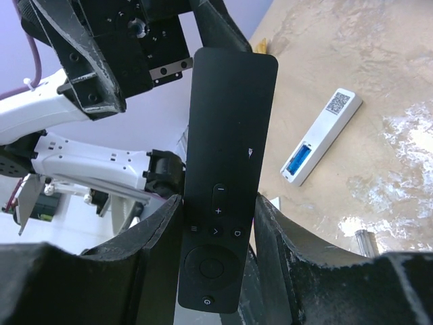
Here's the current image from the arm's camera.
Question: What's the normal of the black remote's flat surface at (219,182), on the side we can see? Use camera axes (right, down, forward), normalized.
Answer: (-0.03, 0.29, -0.96)

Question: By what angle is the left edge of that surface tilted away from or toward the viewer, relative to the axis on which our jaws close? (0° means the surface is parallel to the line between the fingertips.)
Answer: 1° away

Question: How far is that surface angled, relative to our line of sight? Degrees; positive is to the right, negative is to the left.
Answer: -1

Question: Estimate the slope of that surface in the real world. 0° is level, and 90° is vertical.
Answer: 67°

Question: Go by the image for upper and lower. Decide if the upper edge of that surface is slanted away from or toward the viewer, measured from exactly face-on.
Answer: toward

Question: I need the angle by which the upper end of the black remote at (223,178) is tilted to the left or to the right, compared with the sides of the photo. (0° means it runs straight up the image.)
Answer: 6° right

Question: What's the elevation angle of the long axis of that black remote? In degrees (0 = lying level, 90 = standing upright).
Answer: 23°

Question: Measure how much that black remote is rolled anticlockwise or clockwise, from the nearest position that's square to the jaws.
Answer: 7° clockwise

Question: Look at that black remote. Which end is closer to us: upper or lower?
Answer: upper

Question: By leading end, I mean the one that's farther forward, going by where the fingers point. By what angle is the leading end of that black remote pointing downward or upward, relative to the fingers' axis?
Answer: 58° up

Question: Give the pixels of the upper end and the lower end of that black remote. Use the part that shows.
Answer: (237,50) and (207,311)

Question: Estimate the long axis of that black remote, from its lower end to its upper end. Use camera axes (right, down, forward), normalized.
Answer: (0.10, -0.95, -0.29)

